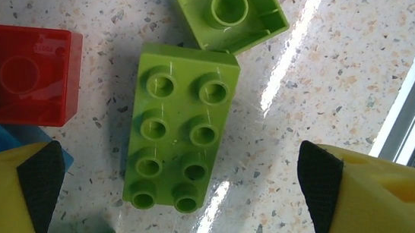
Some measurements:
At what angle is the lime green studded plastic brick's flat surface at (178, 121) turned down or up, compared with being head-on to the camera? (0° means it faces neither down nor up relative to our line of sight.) Down by 32 degrees.
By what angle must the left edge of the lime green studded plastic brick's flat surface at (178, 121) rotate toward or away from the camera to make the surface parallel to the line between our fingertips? 0 degrees.
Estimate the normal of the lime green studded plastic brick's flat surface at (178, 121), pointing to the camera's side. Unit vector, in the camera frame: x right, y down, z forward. [0.08, 0.52, -0.85]
